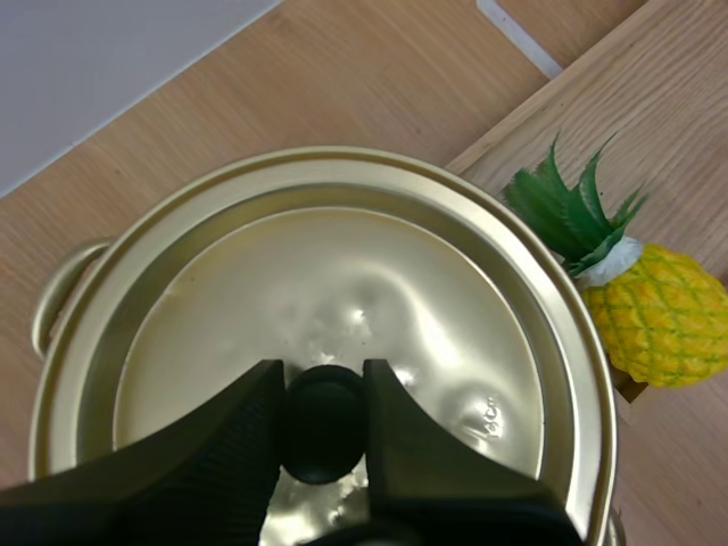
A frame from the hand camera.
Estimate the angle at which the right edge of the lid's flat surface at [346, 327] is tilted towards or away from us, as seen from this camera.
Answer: 3° towards
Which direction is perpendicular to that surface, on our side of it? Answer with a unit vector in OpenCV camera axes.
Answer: x=-0.02, y=-0.11, z=-0.99
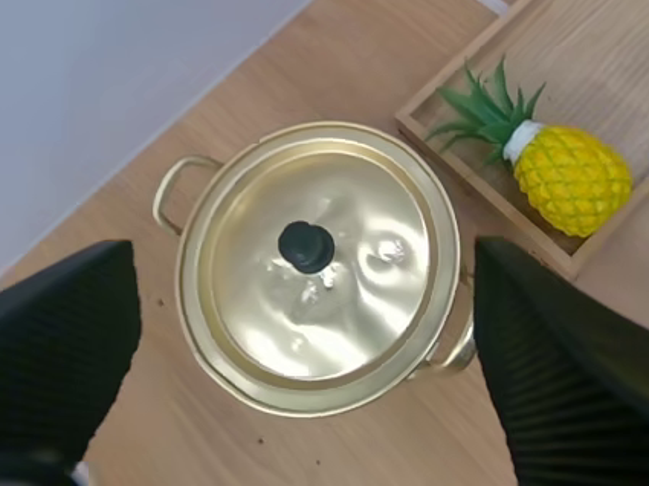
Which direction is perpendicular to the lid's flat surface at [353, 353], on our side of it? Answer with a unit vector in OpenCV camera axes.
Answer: x=-0.29, y=-0.25, z=-0.92
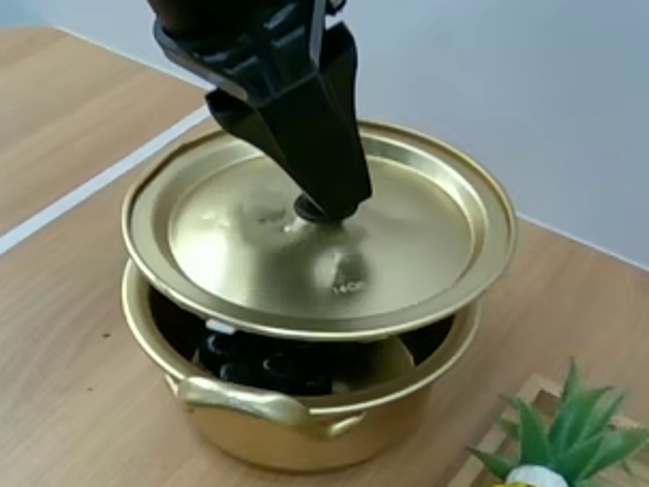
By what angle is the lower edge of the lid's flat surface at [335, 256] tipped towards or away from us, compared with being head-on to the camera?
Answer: 52° towards
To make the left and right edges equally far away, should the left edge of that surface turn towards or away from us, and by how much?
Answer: Turn it 7° away from us
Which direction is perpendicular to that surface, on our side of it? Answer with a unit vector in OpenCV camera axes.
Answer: x=0.07, y=-0.79, z=-0.60
